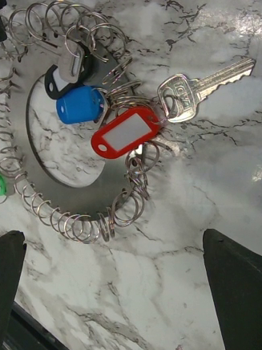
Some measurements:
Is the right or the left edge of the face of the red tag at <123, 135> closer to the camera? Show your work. Normal (right, down, forward): [-0.27, 0.61, -0.74]
Result: right
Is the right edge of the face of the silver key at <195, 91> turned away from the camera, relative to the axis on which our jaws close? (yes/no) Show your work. Normal (right, down, forward): [-0.58, 0.27, -0.77]
Line between the fingertips: [1.00, -0.01, 0.02]
Result: no
